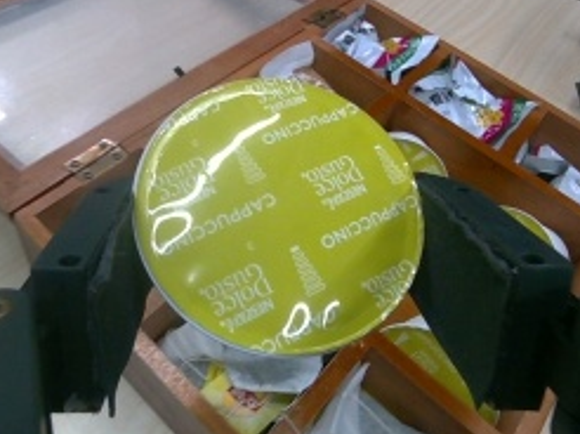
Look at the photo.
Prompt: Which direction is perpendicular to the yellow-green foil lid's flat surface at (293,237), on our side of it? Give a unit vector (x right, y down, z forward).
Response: x=0.19, y=-0.22, z=-0.96

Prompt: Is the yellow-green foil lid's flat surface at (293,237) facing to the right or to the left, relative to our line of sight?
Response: to the right

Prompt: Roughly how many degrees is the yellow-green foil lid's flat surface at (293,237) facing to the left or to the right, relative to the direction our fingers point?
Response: to the right by 5°

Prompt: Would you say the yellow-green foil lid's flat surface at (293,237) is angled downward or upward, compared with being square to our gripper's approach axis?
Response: upward

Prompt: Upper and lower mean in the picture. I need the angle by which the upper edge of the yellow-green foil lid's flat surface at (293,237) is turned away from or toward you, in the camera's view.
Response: away from me by 11°

